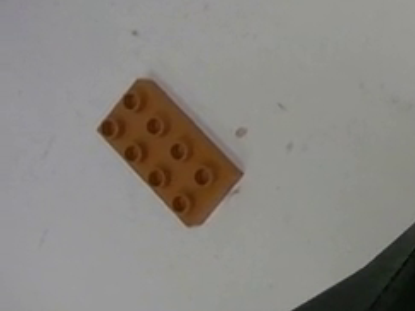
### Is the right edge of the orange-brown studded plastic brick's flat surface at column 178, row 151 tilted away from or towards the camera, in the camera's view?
towards

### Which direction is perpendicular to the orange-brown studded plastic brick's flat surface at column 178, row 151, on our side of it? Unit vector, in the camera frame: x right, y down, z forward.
[-0.59, -0.01, -0.80]

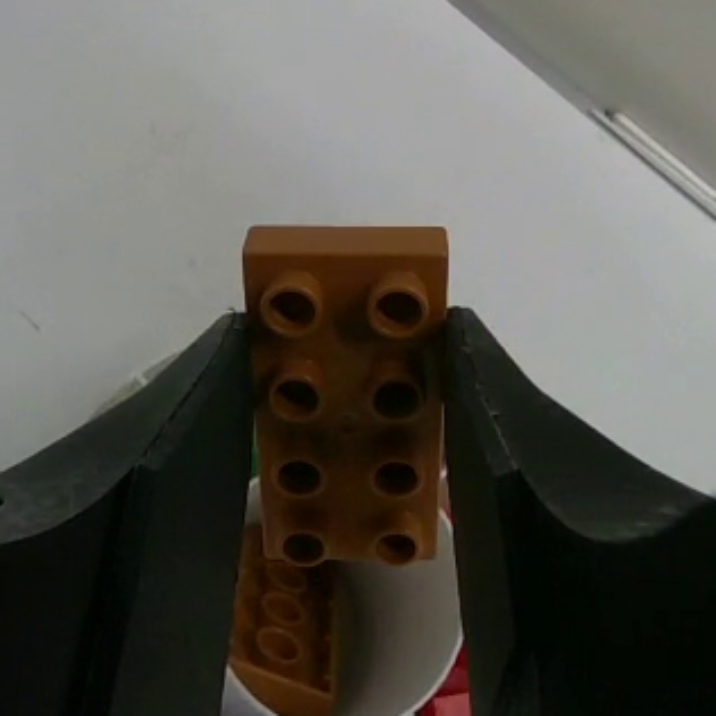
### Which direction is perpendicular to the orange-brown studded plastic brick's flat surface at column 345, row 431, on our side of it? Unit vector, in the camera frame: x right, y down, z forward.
[-0.05, 0.51, -0.86]

